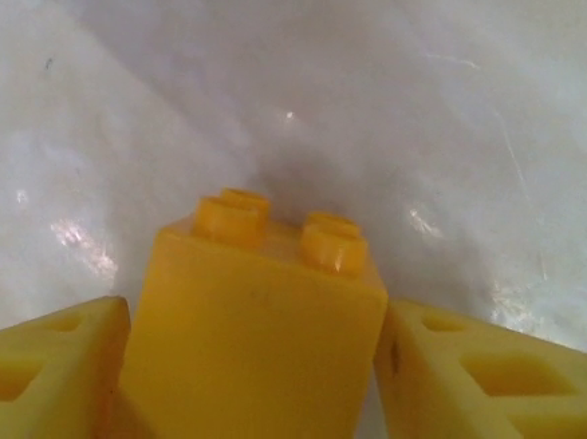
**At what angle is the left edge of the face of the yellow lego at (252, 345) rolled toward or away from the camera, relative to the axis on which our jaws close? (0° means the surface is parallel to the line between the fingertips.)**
Away from the camera by 6 degrees

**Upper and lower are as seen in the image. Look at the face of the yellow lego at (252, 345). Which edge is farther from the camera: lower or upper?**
The lower edge

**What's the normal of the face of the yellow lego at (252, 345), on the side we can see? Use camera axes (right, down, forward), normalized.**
(-0.01, 0.13, -0.99)

